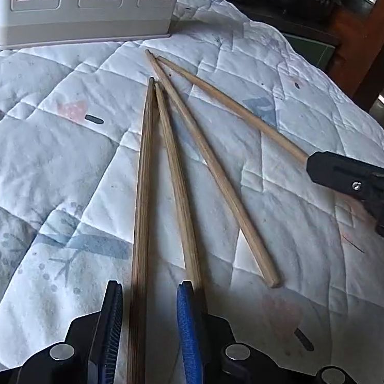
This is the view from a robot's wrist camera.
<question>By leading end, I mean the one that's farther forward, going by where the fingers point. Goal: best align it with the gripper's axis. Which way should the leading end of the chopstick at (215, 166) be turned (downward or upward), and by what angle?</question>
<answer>Turn it 41 degrees down</answer>
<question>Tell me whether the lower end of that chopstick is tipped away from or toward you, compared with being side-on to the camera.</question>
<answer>Toward</answer>
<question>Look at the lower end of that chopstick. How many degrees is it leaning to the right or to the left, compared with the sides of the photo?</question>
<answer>29 degrees right</answer>
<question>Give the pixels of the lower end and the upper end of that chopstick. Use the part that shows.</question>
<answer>(275, 286) and (145, 50)</answer>
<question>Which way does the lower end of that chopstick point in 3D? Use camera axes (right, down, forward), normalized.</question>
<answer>x=0.35, y=0.77, z=-0.54</answer>
